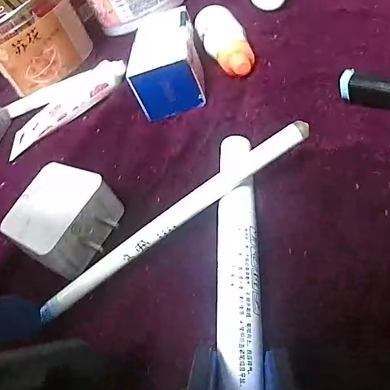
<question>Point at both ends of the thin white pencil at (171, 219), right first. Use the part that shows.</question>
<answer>(308, 125) and (40, 318)</answer>
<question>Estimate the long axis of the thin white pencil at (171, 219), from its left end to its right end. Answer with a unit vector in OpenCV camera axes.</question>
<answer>x=0.81, y=-0.58, z=-0.07</answer>
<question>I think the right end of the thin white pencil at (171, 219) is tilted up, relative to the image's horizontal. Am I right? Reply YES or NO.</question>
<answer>YES</answer>
